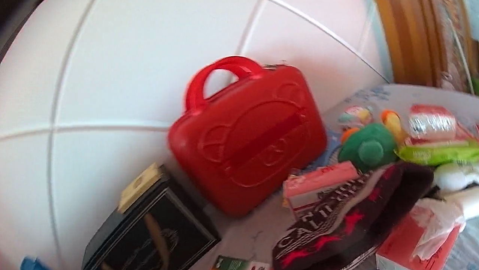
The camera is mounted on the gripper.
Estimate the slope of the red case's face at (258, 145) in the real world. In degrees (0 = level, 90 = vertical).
86°
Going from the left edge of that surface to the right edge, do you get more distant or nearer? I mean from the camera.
more distant
